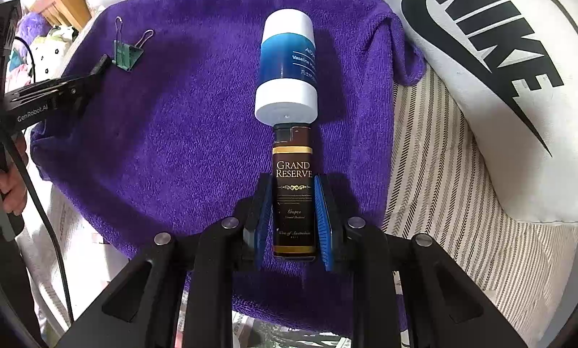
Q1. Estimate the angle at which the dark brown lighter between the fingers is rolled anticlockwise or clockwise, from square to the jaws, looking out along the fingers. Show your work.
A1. Ends: upper (289, 123); lower (295, 261)
Axis, lower to upper (right, down, forward): (-0.04, -0.99, 0.14)
Fingers: (0.02, -0.46, 0.89)
Result: anticlockwise by 3°

